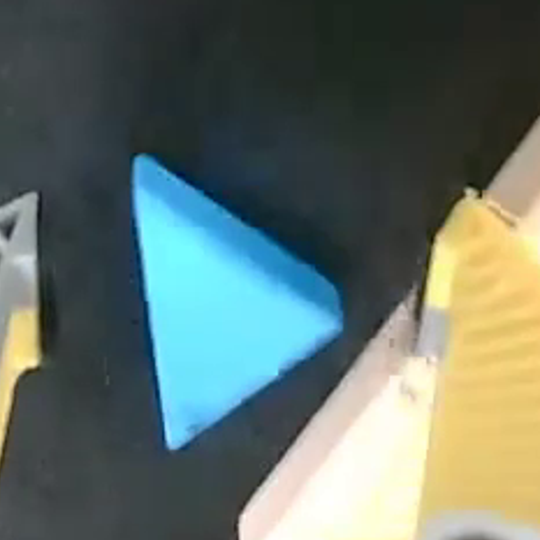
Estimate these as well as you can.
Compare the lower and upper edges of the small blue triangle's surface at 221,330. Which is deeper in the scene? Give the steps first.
Normal (right, down, forward): (-0.04, 0.65, -0.76)
Result: Lower
